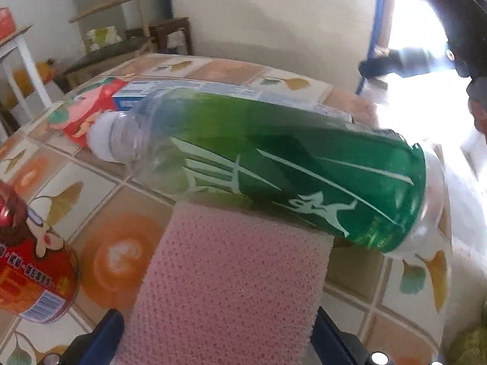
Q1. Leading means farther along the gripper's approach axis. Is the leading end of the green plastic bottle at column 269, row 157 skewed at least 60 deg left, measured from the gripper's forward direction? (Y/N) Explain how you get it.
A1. Ends: left column 89, row 132; right column 438, row 221
Axis, right to left (right, down, forward): [-0.94, -0.24, 0.24]
Fingers: [-0.12, 0.00, 0.99]
Result: Y

